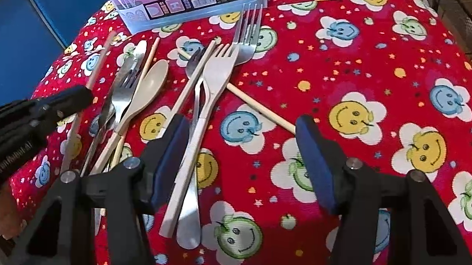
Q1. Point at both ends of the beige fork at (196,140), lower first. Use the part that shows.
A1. (166,237) and (229,42)

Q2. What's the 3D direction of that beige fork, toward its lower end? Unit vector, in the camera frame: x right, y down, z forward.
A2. [-0.23, 0.91, -0.35]

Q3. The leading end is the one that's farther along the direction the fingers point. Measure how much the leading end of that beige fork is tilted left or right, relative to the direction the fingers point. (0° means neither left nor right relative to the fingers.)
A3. 15 degrees right

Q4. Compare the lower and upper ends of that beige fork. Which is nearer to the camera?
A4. lower

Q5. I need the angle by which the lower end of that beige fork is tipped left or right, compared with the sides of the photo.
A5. 18 degrees left

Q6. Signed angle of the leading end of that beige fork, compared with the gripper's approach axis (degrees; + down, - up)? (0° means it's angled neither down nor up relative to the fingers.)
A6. -36

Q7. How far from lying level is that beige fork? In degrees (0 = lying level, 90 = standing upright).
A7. 2 degrees

